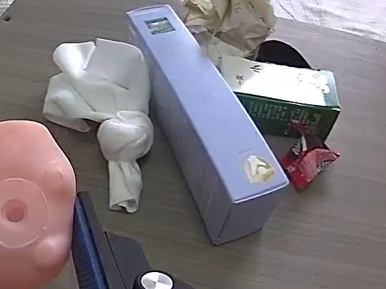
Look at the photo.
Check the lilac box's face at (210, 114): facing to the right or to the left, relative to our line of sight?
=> right
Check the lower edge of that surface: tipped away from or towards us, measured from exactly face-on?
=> towards
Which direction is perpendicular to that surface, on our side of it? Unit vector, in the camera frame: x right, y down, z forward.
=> [0.13, -0.62, -0.78]
